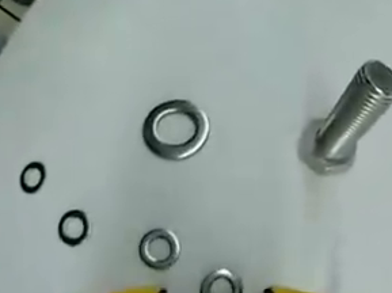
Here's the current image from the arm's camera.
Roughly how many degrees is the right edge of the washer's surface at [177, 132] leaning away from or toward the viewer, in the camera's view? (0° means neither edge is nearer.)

Toward by 5°.

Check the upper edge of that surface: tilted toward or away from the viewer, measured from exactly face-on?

Away.

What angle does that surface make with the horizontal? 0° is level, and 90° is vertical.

1°.

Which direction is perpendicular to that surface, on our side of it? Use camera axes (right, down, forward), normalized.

[-0.01, -0.44, -0.90]

